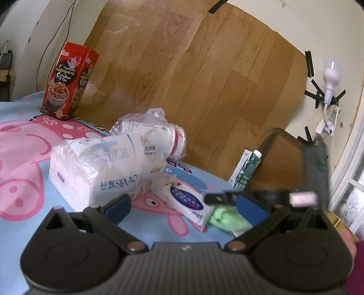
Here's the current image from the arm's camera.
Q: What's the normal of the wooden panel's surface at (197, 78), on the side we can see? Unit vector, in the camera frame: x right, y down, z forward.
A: (-0.03, 0.28, -0.96)
